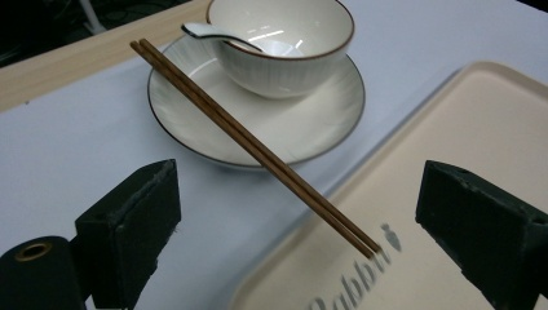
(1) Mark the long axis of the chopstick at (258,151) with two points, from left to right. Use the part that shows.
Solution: (134,39) and (376,256)
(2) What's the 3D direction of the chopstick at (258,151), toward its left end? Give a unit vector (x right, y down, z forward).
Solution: [-0.71, -0.63, 0.32]
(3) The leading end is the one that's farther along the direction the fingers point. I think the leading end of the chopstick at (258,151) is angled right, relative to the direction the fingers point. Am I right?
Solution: No
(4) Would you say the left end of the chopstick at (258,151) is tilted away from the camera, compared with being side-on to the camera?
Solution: Yes
